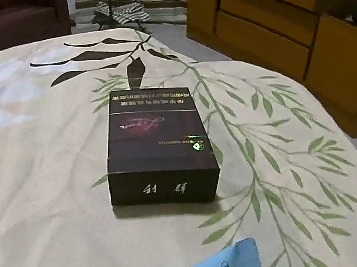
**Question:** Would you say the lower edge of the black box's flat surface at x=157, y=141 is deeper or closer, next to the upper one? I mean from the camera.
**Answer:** Closer

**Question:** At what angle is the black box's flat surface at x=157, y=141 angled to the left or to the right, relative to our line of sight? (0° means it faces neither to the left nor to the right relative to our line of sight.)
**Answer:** 1° right

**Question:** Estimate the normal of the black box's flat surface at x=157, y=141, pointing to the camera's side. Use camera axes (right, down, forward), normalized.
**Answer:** (0.06, -0.81, -0.58)

